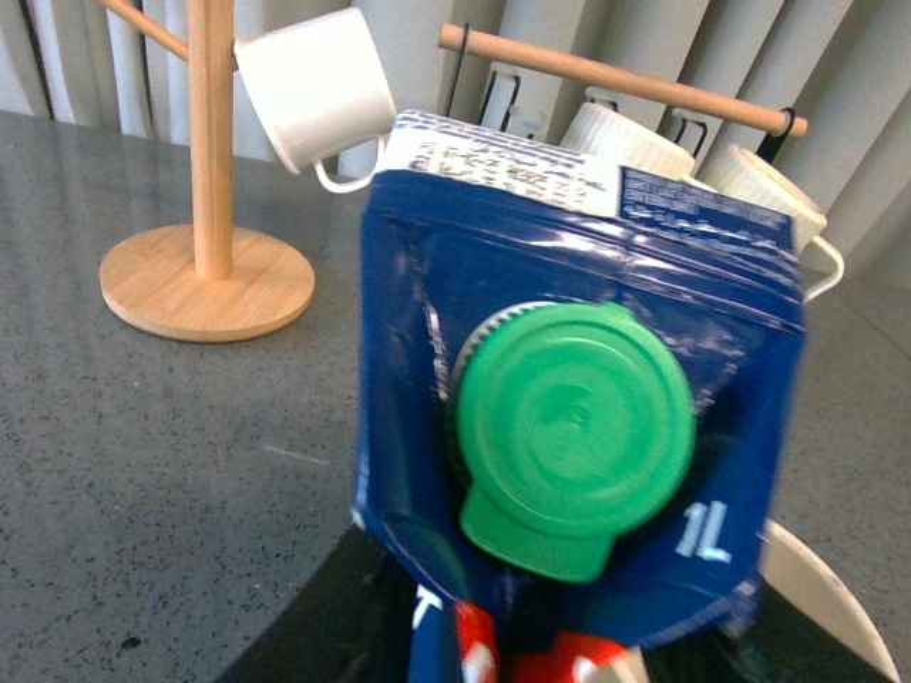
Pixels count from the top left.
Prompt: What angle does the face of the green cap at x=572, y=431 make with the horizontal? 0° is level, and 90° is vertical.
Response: 60°.

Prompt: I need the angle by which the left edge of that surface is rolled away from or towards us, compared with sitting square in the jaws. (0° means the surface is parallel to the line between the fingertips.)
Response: 4° away.

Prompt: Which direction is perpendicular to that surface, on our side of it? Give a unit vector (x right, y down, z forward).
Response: (-0.05, 0.05, -1.00)

